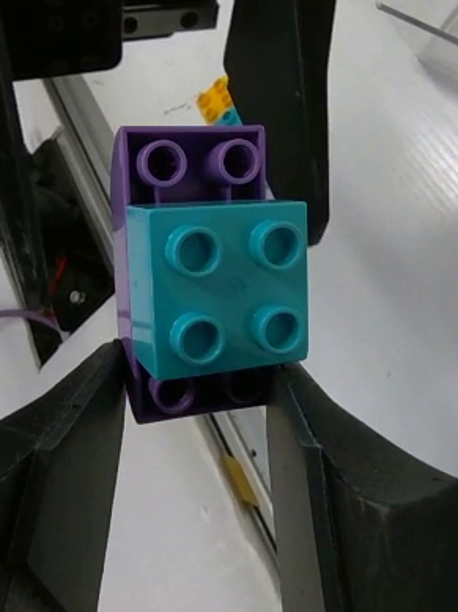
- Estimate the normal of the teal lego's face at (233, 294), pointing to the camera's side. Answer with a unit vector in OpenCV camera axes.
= (0.27, 0.11, -0.96)
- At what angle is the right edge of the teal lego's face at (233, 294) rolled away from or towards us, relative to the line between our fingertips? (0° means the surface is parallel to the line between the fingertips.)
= 15 degrees away.
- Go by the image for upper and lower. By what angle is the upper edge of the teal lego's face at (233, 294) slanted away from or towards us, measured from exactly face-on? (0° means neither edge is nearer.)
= 6 degrees towards.
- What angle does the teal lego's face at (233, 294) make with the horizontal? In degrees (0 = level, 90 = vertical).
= 53 degrees.
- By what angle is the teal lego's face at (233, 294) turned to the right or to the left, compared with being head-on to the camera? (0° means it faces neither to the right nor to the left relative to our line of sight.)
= 16 degrees right.
